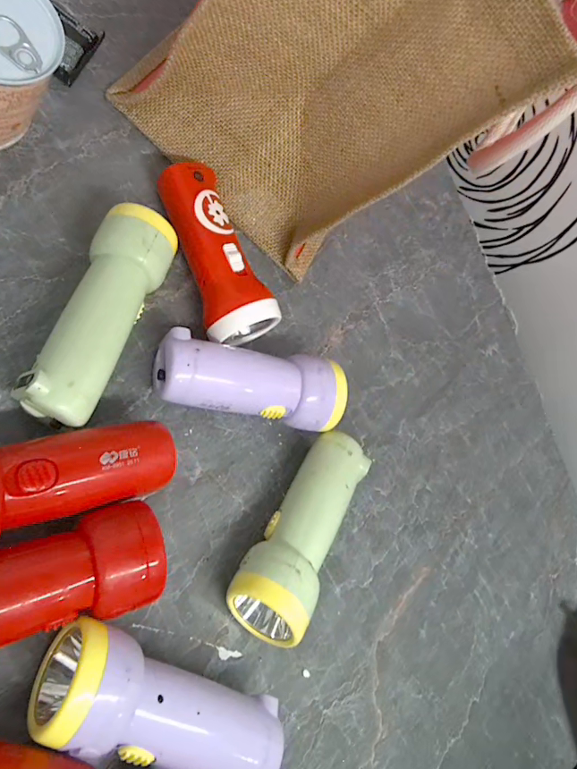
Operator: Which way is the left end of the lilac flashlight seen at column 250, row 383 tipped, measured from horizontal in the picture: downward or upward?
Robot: Up.
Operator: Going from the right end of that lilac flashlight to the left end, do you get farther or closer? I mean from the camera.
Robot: Closer.
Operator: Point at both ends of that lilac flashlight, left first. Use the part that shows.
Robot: column 153, row 364 and column 346, row 403
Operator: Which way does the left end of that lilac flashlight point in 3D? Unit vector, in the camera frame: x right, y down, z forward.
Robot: x=-0.83, y=-0.16, z=-0.53
